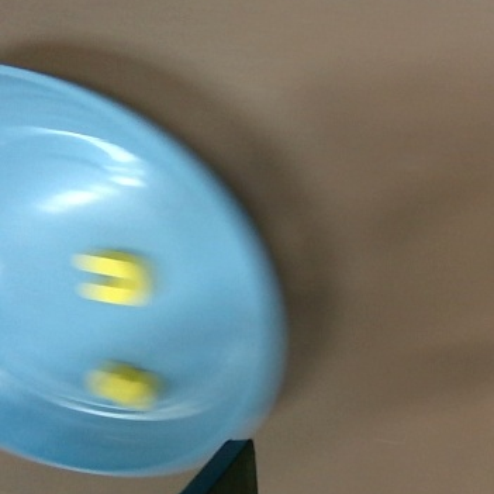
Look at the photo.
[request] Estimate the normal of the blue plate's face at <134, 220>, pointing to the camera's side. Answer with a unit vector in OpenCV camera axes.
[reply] (-0.42, 0.41, -0.81)
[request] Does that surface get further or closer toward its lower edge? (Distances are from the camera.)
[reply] further
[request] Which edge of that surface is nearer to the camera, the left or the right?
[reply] the right edge
